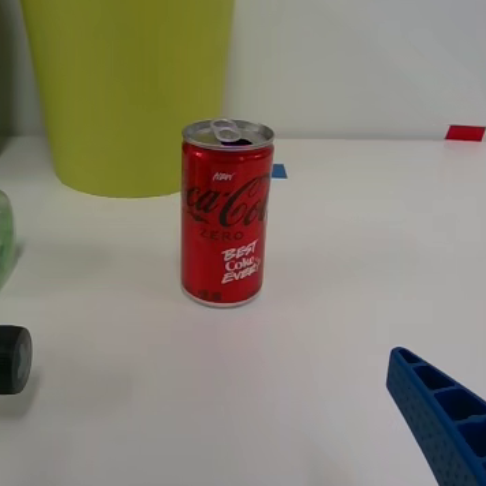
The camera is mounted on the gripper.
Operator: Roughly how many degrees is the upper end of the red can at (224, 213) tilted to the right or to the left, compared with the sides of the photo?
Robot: 4° to the right
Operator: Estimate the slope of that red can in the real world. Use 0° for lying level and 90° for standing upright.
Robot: 89°
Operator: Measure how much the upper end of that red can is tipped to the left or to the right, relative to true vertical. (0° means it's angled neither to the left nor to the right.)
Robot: 1° to the right
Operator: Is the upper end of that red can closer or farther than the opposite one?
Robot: closer
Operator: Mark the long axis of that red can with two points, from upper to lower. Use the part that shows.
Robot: (230, 120) and (218, 305)
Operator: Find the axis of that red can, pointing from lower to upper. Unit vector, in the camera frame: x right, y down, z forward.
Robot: [0.08, -0.87, -0.49]
